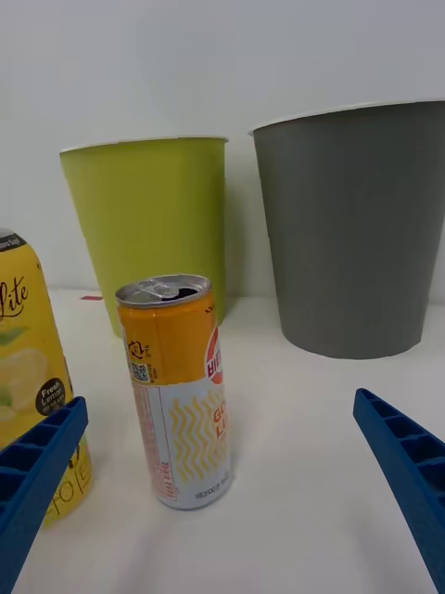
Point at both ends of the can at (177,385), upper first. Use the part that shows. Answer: (161,276) and (195,508)
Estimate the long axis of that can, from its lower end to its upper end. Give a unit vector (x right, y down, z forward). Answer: x=-0.09, y=-0.94, z=-0.32
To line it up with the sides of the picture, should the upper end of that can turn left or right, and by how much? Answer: turn it 8 degrees right
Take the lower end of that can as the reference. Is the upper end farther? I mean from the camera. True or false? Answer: false
